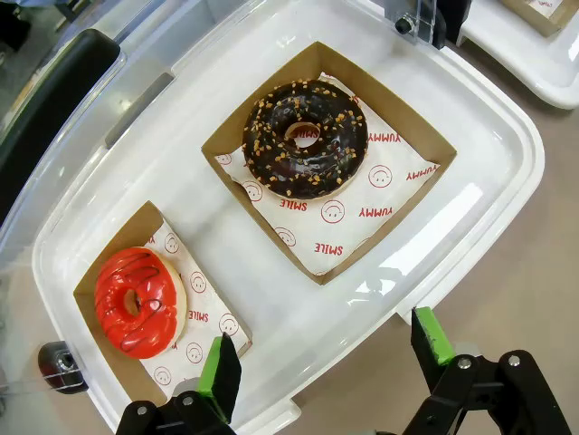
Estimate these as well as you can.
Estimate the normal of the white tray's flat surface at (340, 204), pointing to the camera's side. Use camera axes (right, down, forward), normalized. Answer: (-0.26, -0.10, -0.96)
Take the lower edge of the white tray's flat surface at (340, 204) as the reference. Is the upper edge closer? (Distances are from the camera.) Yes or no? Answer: No
